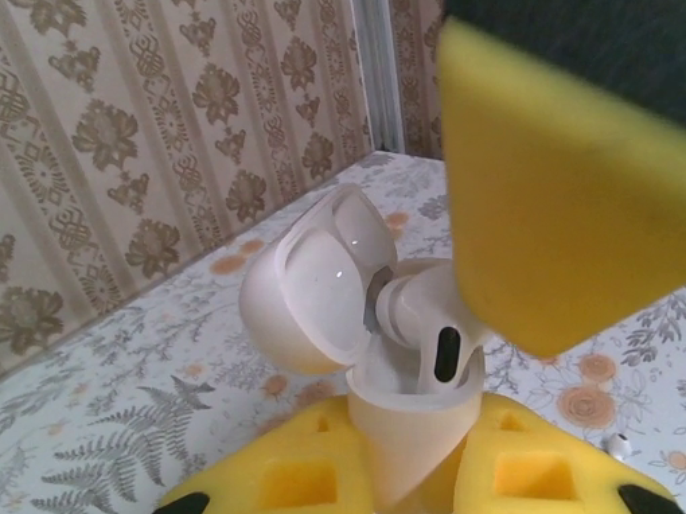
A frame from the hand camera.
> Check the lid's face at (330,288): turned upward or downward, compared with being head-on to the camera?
Upward.
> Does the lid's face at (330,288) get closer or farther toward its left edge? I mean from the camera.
Closer.
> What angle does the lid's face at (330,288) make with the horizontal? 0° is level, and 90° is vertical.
61 degrees.
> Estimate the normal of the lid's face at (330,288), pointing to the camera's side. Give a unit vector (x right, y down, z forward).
x=0.78, y=-0.52, z=-0.35
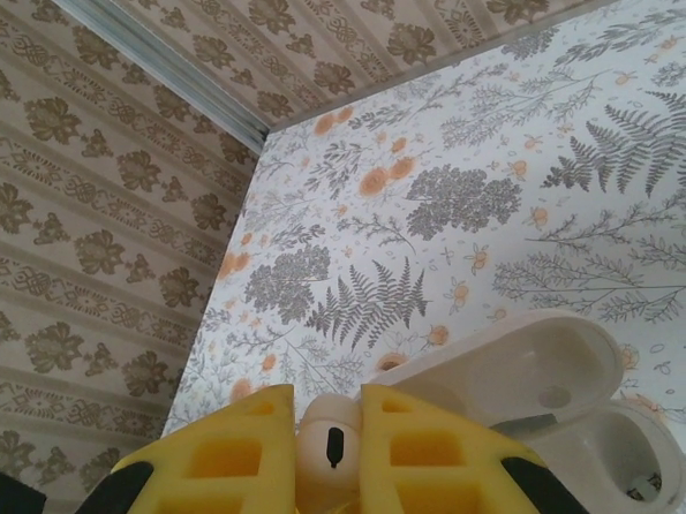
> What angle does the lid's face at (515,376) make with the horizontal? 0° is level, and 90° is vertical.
50 degrees.
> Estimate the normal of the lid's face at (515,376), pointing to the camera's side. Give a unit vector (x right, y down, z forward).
x=-0.19, y=0.26, z=-0.95
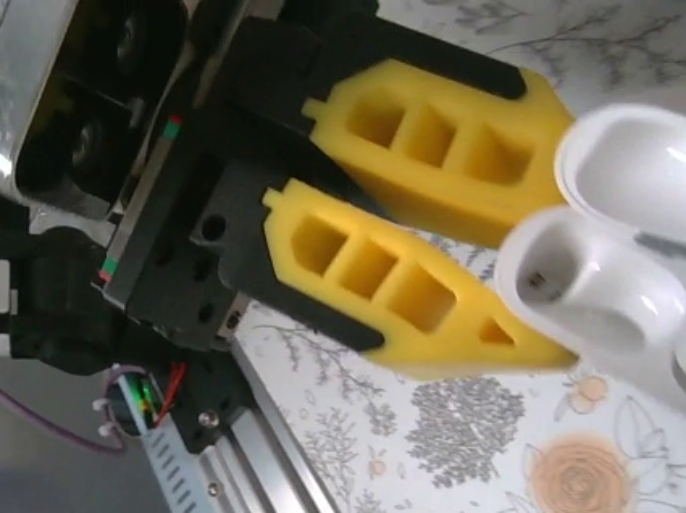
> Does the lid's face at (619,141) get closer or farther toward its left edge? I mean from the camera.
Farther.
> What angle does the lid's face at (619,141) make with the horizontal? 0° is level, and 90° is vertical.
51 degrees.
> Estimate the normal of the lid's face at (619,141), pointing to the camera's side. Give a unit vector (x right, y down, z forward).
x=-0.56, y=0.61, z=-0.57
